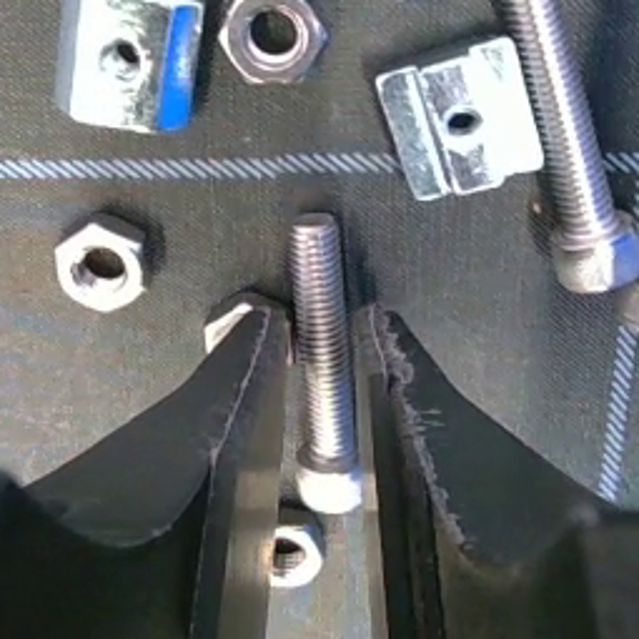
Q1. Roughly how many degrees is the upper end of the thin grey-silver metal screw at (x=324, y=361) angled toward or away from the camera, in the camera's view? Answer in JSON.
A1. {"direction": "toward", "degrees": 31}

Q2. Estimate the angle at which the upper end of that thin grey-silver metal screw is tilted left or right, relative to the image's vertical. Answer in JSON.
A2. {"direction": "left", "degrees": 4}

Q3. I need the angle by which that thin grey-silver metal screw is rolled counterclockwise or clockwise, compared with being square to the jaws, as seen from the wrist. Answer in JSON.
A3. {"direction": "counterclockwise", "degrees": 4}

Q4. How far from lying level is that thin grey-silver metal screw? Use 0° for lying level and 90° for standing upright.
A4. 1°

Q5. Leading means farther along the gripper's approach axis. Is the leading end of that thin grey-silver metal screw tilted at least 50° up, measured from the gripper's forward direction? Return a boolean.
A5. True

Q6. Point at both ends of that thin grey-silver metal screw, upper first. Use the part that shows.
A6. (x=315, y=213) and (x=335, y=515)

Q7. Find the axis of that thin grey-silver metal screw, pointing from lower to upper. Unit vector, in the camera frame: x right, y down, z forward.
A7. x=-0.06, y=-0.89, z=-0.46

